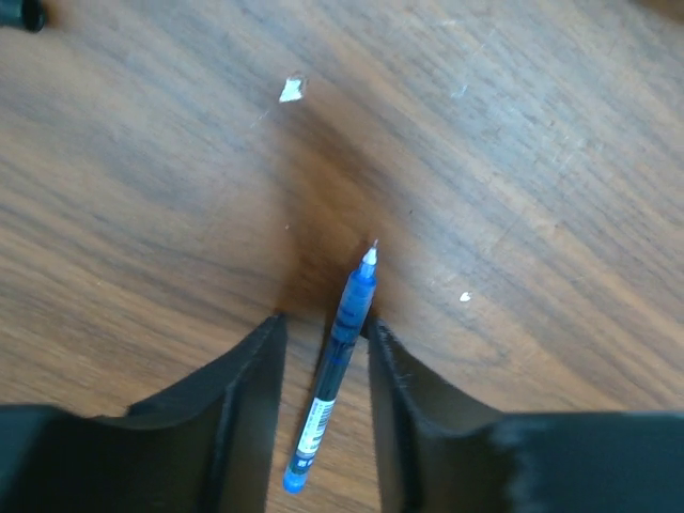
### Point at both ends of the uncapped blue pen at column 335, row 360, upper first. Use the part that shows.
column 373, row 242 and column 292, row 494

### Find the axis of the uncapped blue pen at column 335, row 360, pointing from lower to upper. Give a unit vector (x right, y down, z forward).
x=0.26, y=-0.88, z=-0.39

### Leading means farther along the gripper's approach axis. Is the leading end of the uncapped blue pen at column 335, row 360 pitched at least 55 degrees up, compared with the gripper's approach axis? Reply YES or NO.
YES

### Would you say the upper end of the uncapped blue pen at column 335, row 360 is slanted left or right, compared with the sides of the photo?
Right.

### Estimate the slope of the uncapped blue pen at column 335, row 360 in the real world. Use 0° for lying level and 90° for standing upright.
2 degrees.

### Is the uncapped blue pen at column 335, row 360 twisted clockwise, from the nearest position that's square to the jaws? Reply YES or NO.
YES

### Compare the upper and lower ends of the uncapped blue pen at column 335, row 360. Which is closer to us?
The upper end.

